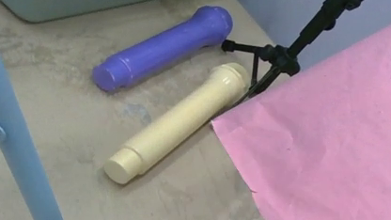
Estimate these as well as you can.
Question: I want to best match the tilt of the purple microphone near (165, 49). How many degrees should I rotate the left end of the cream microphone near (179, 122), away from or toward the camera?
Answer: 0°.

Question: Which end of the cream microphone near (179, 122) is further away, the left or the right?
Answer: The right end.

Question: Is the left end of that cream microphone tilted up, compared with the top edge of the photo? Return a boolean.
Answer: False

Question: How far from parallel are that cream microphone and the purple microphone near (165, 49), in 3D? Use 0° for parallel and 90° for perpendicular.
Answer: 1°.

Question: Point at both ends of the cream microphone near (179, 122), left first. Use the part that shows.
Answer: (110, 178) and (245, 69)

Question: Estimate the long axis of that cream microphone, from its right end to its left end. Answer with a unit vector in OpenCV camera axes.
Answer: [-0.53, 0.44, -0.73]

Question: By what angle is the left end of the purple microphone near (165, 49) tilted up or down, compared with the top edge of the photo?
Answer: 27° down.

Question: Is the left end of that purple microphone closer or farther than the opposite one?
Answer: Closer.

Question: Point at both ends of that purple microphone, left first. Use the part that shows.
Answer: (96, 84) and (230, 15)

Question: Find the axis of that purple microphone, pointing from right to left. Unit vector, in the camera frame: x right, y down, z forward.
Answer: [-0.53, 0.43, -0.73]

